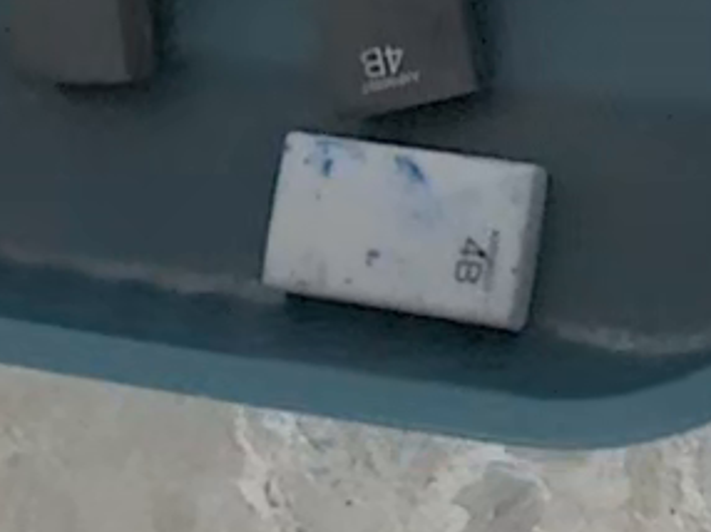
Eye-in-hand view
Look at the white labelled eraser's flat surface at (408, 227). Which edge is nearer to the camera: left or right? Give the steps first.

Normal (right, down, forward): x=-0.38, y=-0.12, z=-0.92
Result: right

